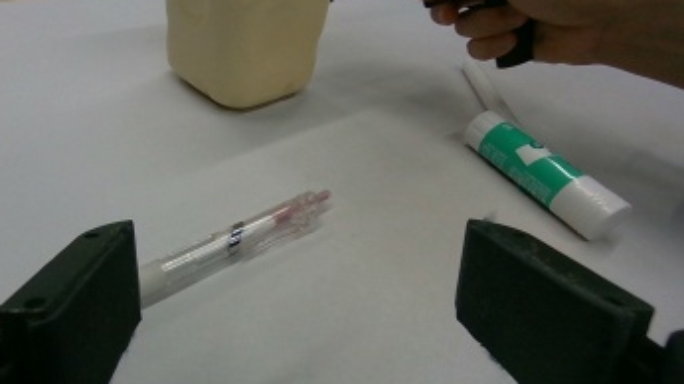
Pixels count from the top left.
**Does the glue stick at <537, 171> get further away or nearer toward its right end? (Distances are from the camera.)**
Nearer.

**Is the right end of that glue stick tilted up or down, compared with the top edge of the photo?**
Down.

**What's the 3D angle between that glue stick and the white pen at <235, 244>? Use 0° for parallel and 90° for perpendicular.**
78 degrees.

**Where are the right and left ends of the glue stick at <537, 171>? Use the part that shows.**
<613, 226> and <471, 123>

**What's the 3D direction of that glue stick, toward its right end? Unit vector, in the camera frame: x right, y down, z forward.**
(0.53, 0.62, -0.58)

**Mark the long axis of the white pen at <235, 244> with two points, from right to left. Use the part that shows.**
<332, 200> and <135, 289>

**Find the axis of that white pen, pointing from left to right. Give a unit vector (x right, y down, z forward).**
(0.68, -0.31, 0.66)

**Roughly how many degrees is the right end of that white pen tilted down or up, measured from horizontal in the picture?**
24 degrees up.

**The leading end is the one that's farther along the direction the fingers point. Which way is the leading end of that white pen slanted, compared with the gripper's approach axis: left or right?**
Right.

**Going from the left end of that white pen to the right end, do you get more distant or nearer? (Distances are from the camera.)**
More distant.

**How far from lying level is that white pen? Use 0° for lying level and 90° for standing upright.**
1 degree.

